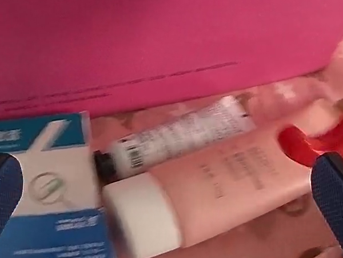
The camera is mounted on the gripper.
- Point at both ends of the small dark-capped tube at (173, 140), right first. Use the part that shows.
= (248, 108) and (96, 169)
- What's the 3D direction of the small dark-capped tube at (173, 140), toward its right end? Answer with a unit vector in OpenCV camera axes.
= x=0.82, y=-0.31, z=0.49
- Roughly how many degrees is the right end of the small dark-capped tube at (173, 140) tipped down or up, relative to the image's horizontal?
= 22° up
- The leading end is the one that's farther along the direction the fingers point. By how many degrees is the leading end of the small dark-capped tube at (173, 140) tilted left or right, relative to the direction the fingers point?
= 56° right
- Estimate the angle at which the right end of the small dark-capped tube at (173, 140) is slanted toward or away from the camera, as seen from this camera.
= 30° away from the camera
